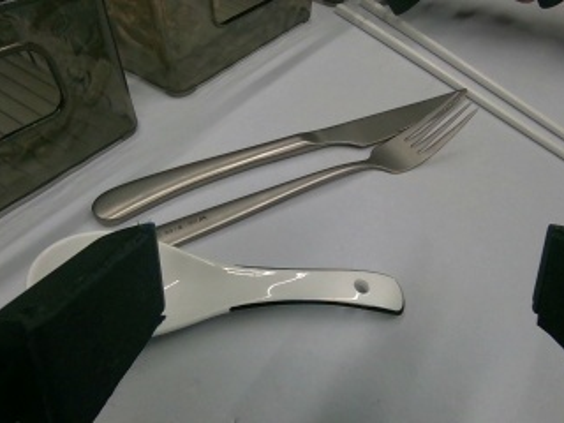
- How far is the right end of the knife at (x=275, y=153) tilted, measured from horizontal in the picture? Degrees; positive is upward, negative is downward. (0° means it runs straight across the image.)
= 15
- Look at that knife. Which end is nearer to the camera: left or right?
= the left end
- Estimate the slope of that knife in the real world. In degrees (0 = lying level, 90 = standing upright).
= 0 deg
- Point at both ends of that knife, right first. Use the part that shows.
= (x=452, y=104) and (x=90, y=204)
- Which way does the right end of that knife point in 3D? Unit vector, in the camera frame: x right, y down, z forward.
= [0.91, -0.31, 0.28]
